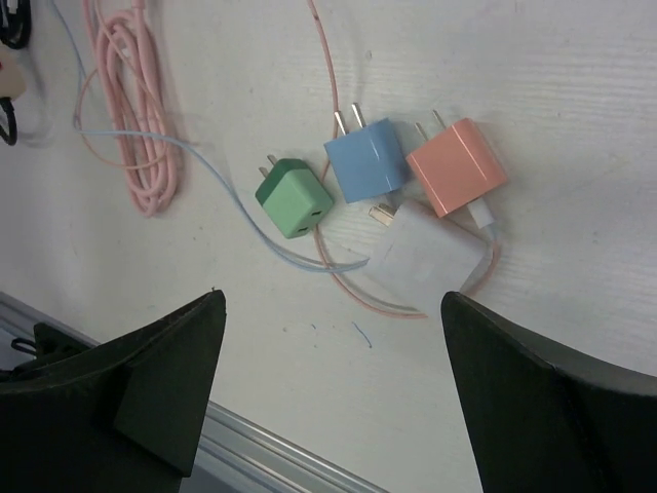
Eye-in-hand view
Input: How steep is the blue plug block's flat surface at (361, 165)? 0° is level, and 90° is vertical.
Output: 6°
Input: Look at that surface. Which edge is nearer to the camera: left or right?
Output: the right edge
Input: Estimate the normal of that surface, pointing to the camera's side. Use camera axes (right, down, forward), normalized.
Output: [-0.59, 0.22, -0.78]
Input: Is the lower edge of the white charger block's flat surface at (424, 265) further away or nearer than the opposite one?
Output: further away
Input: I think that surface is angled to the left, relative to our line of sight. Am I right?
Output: yep
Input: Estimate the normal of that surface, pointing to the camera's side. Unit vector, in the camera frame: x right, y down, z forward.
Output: [-0.53, 0.27, -0.80]
